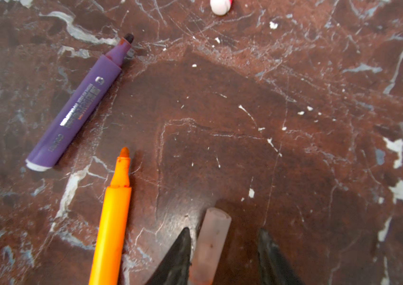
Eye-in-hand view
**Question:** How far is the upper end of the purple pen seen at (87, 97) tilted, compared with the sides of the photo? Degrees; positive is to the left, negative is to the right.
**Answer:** -36

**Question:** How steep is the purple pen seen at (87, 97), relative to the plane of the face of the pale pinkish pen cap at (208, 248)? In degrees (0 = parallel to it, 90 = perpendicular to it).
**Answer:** 6°

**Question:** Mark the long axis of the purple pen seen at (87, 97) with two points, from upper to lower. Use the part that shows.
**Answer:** (132, 35) and (35, 170)

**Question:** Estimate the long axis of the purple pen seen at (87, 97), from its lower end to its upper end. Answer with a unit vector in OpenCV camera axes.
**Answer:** [0.59, -0.81, -0.03]

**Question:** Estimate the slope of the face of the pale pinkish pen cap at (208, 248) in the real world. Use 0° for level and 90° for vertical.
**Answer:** 6°

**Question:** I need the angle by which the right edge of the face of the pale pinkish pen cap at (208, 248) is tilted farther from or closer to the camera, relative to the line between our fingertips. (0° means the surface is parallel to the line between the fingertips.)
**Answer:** closer to the camera by 6°

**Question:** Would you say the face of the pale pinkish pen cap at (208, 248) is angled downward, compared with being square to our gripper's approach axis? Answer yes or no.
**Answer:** no

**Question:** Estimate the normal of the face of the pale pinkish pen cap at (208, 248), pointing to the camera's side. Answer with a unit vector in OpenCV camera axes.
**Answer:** [-0.22, -0.25, -0.94]

